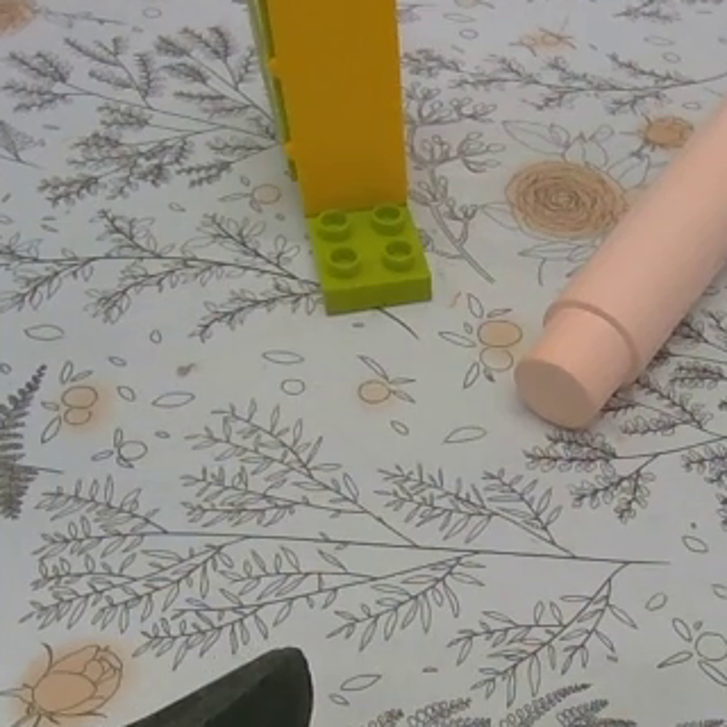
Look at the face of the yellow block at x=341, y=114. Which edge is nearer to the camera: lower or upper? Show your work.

Normal (right, down, forward): x=0.11, y=0.72, z=-0.68
Result: Upper

